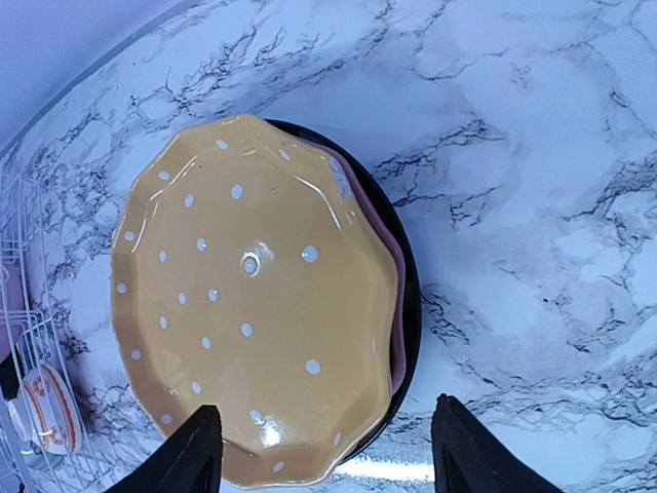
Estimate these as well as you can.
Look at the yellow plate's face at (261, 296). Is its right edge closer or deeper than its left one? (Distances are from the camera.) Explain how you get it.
Normal (right, down, forward): x=-0.45, y=-0.01, z=-0.89
Result: Closer.

